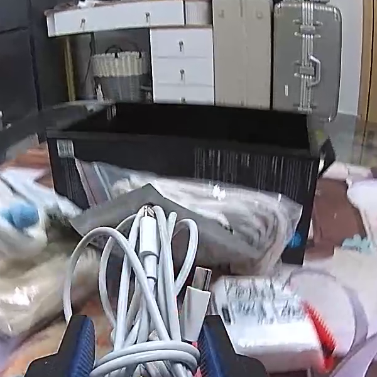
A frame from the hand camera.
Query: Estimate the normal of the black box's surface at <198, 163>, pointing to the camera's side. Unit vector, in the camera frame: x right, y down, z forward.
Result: [-0.25, 0.36, -0.90]
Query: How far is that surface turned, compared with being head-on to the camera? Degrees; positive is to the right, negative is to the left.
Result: -14
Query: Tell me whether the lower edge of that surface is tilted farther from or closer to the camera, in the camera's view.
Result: Farther.
